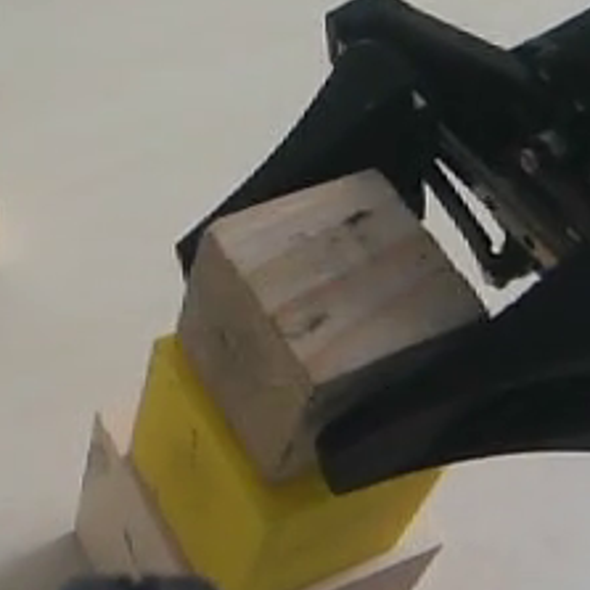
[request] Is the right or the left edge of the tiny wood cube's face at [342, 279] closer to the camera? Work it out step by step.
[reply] Normal (right, down, forward): [0.17, -0.56, -0.81]
Result: Left.
